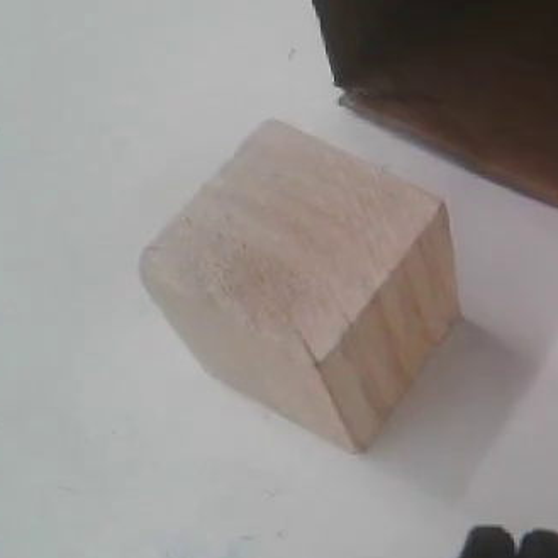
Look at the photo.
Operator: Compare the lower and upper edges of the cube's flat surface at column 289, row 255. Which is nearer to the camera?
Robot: Lower.
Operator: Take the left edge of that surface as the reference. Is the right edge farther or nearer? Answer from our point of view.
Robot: Nearer.
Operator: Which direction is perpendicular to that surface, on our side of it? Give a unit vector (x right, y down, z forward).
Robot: x=-0.24, y=-0.55, z=-0.80
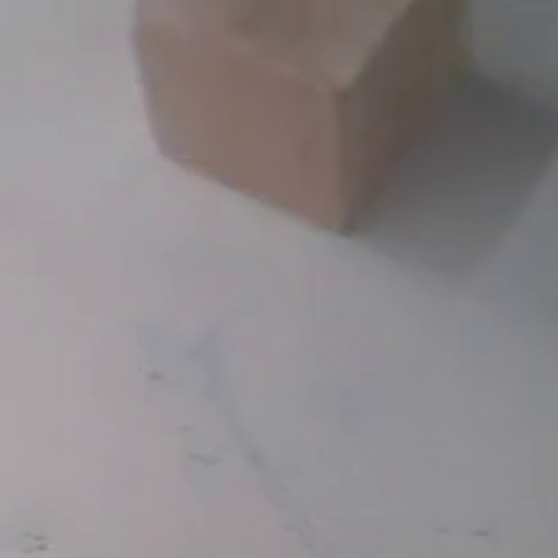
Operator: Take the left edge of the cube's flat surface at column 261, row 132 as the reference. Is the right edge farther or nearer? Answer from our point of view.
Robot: Nearer.
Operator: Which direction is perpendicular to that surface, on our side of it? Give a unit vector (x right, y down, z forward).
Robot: x=-0.54, y=0.74, z=-0.40
